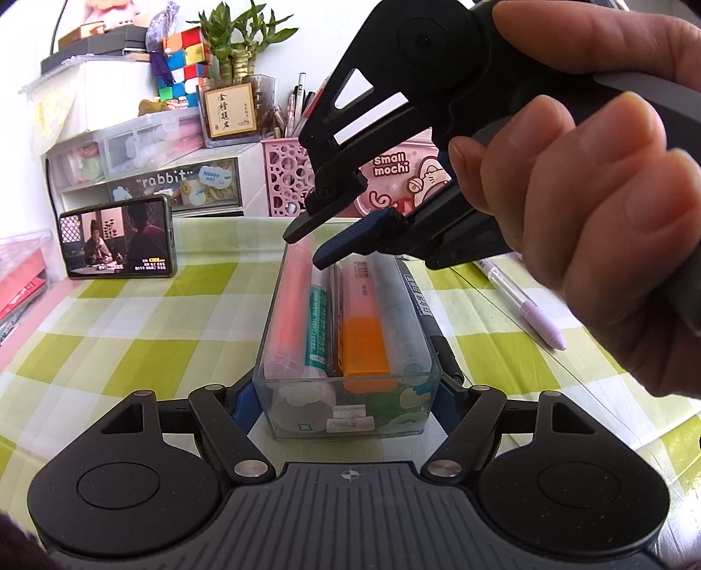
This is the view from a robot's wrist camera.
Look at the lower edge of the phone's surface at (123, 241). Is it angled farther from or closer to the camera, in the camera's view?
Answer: Farther
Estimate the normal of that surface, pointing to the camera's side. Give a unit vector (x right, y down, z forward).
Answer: x=-0.01, y=0.30, z=-0.95
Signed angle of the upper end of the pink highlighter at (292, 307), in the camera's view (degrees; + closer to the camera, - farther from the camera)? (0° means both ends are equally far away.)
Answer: -59
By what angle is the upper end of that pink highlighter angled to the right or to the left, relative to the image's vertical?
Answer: 8 degrees right
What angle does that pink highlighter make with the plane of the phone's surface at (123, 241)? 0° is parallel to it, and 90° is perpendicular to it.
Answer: 75 degrees
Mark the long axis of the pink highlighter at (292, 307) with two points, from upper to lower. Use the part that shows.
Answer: (303, 233) and (283, 381)
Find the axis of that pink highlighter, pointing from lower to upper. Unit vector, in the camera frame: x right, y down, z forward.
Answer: x=-0.07, y=-0.52, z=0.85
